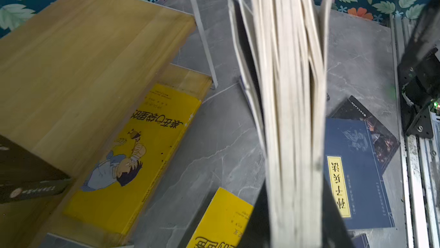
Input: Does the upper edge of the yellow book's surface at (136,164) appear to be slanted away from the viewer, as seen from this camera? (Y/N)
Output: Y
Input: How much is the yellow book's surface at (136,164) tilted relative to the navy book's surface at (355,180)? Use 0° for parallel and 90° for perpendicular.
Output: 6 deg.
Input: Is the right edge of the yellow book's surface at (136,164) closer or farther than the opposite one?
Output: Closer.
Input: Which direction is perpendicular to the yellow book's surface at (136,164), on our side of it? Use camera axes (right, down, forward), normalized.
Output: [-0.08, -0.38, -0.92]
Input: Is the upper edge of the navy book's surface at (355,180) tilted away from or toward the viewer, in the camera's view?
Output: Away.
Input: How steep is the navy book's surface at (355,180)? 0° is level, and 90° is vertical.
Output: 9 deg.
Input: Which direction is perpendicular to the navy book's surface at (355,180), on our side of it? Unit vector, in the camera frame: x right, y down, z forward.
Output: [0.02, -0.39, -0.92]
